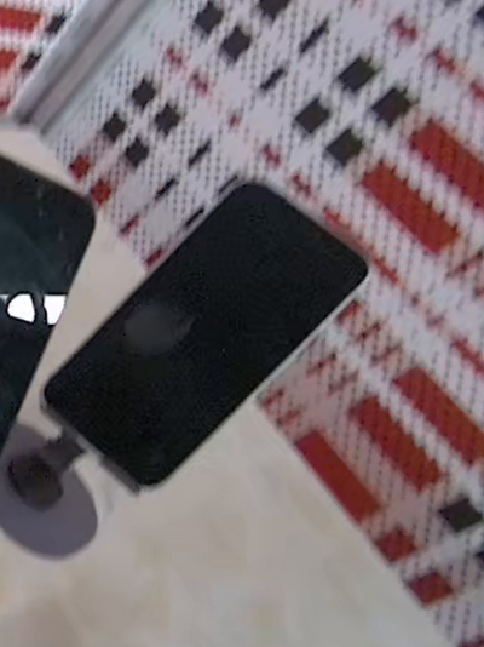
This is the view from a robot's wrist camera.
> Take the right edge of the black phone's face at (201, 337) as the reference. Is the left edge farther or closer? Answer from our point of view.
closer
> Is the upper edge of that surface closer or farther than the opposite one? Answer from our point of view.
farther
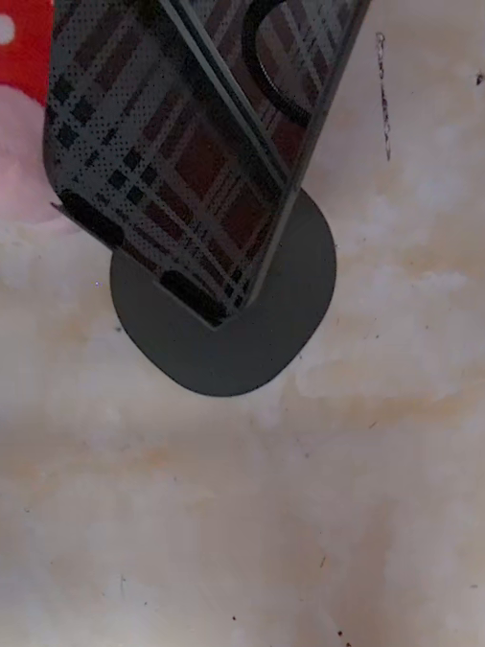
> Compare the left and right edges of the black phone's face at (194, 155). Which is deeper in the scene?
left
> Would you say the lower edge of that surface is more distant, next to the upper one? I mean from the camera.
yes
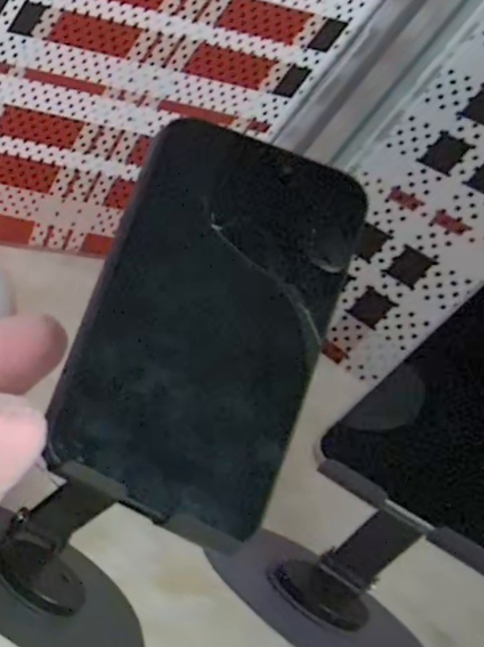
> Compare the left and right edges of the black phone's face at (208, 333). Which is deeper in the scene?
right
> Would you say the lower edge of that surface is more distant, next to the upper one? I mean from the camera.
no
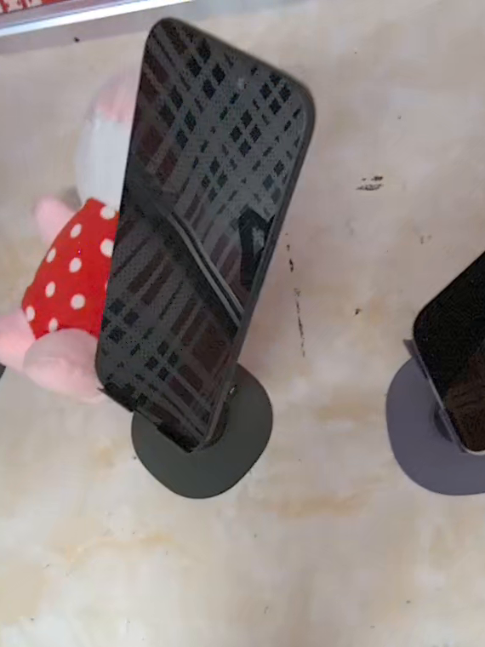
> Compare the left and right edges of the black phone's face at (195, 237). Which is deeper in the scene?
left
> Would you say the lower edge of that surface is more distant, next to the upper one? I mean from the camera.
yes
